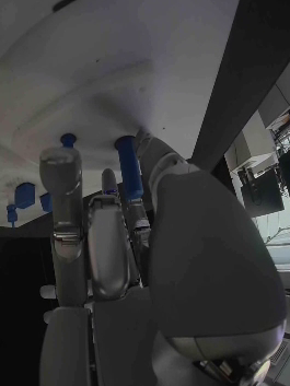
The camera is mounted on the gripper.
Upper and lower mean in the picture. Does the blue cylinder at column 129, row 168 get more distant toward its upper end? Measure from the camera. Yes.
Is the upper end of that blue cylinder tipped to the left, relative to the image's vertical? Yes.
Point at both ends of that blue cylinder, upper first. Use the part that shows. column 123, row 137 and column 136, row 198
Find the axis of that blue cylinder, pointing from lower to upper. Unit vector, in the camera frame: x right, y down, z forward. x=-0.27, y=-0.94, z=0.23
